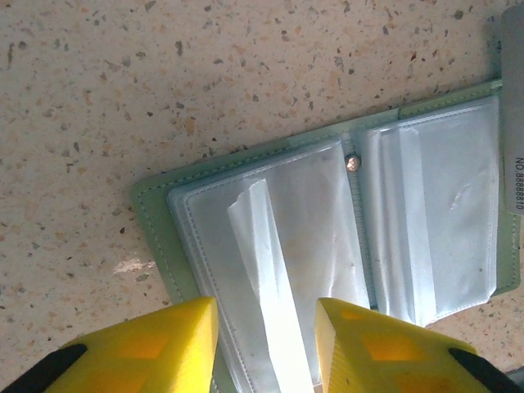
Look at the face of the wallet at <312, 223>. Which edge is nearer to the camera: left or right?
Left
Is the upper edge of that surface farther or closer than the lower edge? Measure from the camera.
Closer
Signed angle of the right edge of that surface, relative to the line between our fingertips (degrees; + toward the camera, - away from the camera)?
-12
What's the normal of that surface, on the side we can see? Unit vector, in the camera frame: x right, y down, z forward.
(0.19, 0.20, -0.96)
